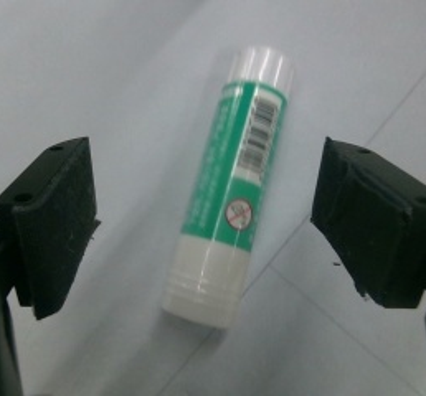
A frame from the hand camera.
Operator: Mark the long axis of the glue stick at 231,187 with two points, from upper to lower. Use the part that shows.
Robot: 267,47 and 196,320
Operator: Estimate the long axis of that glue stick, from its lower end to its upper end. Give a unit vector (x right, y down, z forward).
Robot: [0.25, -0.95, 0.18]
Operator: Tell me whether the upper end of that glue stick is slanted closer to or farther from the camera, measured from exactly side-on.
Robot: Farther
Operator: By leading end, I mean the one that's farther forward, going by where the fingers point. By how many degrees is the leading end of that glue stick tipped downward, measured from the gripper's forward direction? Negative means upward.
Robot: -63
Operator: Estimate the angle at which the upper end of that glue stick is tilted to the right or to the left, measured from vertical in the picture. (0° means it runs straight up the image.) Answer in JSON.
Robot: {"direction": "right", "degrees": 15}
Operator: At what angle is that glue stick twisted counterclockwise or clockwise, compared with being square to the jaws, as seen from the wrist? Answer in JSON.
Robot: {"direction": "CW", "degrees": 17}
